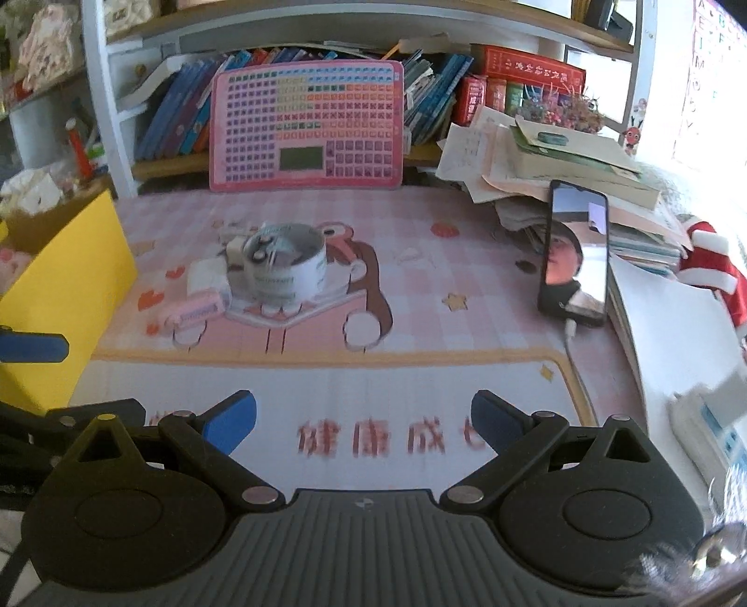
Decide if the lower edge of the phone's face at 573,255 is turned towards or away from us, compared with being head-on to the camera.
towards us
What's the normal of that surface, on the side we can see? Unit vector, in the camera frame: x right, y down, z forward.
x=-0.18, y=-0.30, z=-0.94
